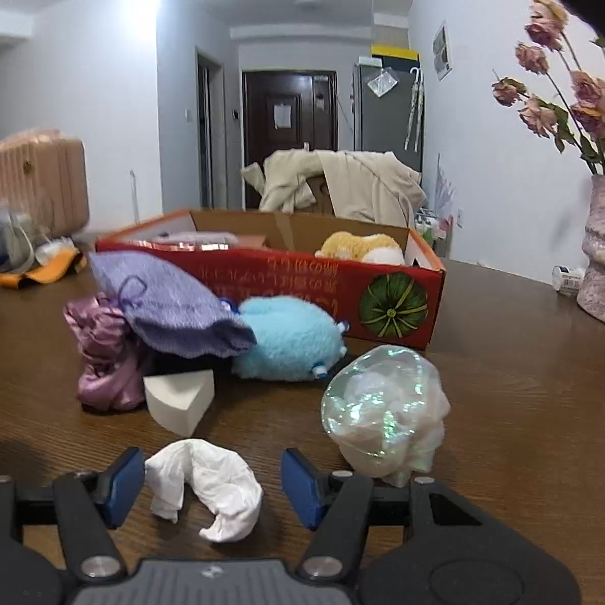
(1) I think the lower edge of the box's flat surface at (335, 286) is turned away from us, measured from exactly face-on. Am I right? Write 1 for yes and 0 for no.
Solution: 1
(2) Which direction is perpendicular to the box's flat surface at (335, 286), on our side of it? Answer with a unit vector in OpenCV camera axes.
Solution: x=-0.16, y=0.36, z=-0.92
